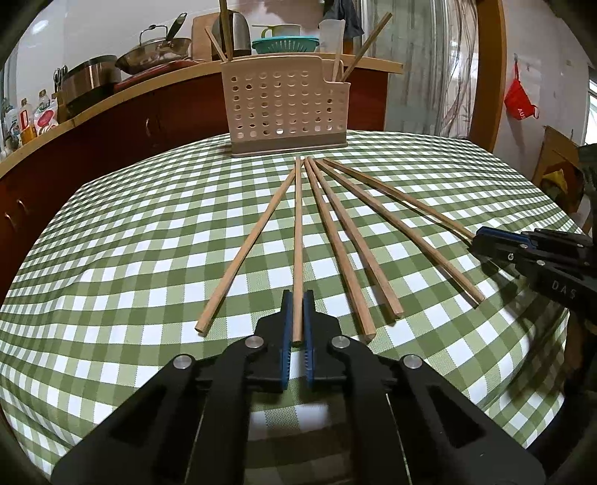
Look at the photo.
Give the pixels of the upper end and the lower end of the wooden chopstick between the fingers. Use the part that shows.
(x=298, y=156) and (x=298, y=344)
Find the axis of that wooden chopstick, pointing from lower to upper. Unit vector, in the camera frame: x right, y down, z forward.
(0.00, -0.64, 0.76)
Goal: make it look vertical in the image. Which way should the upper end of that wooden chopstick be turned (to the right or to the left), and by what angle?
0°
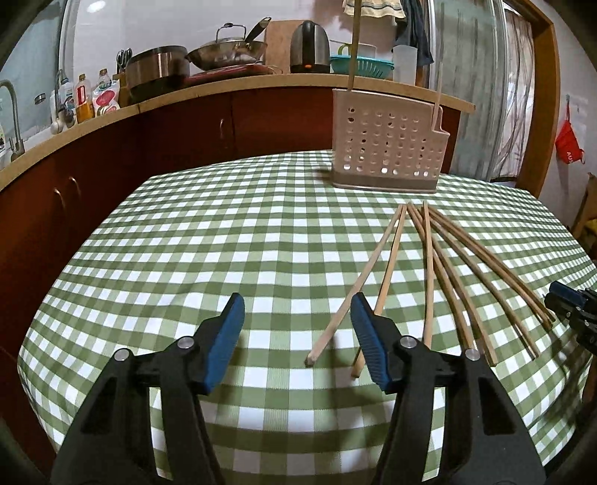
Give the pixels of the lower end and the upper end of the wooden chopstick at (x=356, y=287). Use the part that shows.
(x=305, y=364) and (x=400, y=205)
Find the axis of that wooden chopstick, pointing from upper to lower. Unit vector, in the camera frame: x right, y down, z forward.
(-0.55, 0.52, -0.65)
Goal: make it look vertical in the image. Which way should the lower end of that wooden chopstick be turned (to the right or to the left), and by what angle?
Turn it 31° right
